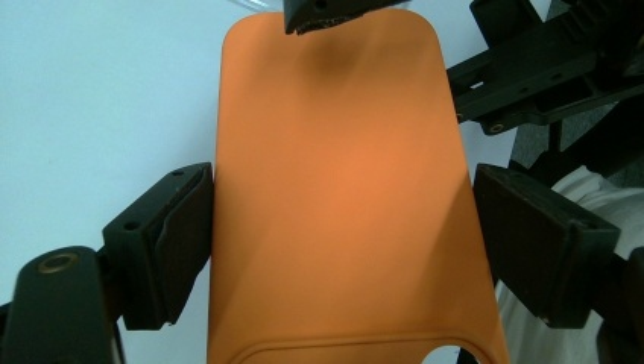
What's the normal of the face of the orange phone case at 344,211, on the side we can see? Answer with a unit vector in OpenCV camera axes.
(0.02, -0.33, -0.94)
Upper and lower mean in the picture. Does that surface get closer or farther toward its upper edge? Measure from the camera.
Farther
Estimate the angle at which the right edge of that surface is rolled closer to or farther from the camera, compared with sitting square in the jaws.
1 degree farther
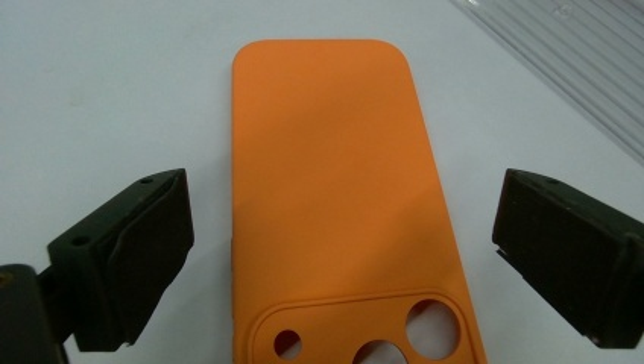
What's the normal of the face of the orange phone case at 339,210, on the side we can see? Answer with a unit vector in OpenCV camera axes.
(0.10, -0.41, -0.91)
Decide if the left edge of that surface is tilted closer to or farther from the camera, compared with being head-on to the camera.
Closer
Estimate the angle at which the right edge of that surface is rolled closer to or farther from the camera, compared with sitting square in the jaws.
6 degrees farther
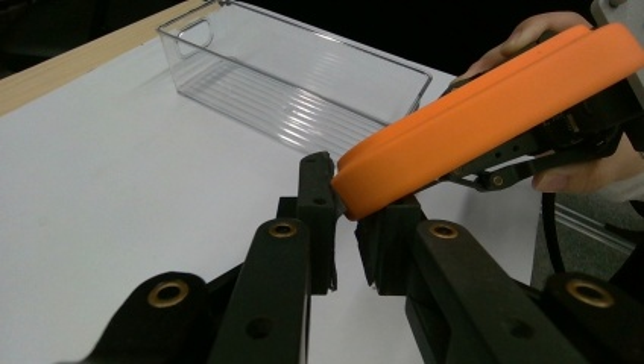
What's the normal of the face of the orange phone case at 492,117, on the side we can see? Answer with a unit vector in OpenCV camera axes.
(-0.12, -0.04, -0.99)
